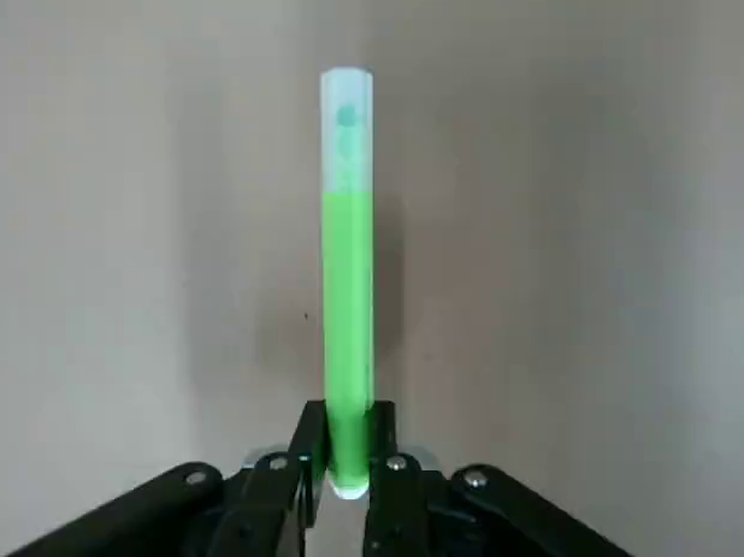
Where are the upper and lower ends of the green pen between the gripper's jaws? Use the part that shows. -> (347,68) and (350,498)
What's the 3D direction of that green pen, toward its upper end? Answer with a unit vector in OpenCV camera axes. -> x=0.00, y=-1.00, z=-0.08
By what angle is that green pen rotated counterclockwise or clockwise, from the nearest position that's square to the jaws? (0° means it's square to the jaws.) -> 0 degrees.
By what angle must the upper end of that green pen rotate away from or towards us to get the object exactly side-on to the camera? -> Turn it away from us by 6 degrees.
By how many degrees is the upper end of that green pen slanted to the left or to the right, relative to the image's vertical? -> 0 degrees.
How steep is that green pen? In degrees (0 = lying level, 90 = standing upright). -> 1 degree.
